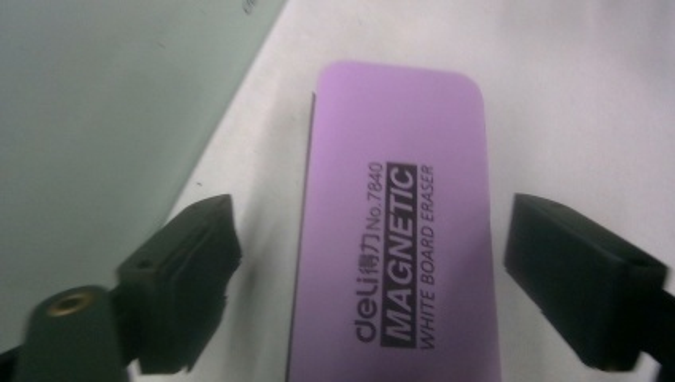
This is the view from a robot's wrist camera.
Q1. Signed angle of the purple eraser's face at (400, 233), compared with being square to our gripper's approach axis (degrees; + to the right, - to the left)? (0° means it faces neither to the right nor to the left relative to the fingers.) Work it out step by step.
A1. Normal (right, down, forward): x=0.11, y=-0.27, z=-0.96
Fingers: x=0.00, y=-0.30, z=0.95
Result: 8

